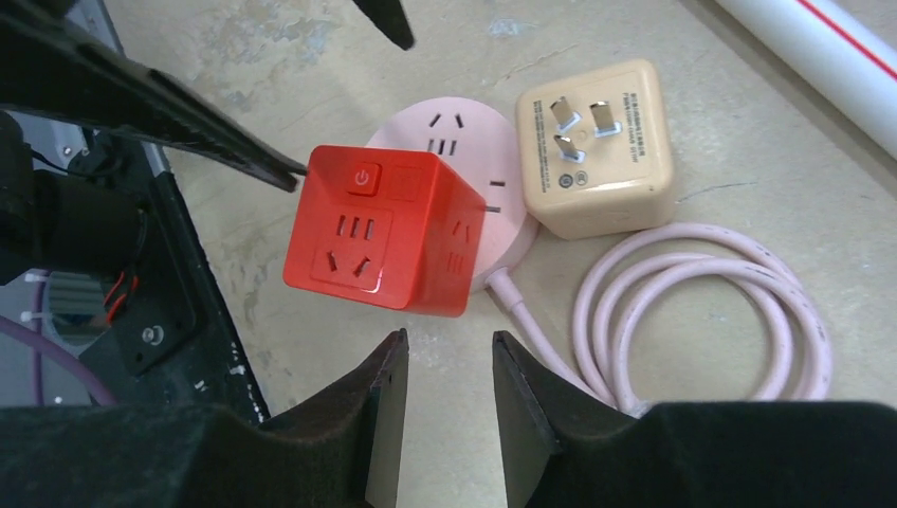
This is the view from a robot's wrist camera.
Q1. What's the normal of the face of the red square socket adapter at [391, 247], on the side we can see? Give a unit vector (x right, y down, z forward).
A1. x=-0.36, y=-0.17, z=-0.92

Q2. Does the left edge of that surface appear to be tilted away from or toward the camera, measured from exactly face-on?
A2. Away

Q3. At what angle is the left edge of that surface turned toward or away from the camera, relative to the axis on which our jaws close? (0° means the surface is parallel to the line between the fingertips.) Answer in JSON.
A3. {"direction": "away", "degrees": 20}

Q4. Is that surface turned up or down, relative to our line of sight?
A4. Up

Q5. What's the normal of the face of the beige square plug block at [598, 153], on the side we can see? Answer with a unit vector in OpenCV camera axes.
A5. x=-0.42, y=-0.17, z=-0.89

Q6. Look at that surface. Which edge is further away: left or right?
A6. Left

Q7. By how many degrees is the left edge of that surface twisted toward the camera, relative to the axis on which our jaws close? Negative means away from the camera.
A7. -24

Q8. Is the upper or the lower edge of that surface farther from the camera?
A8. Upper

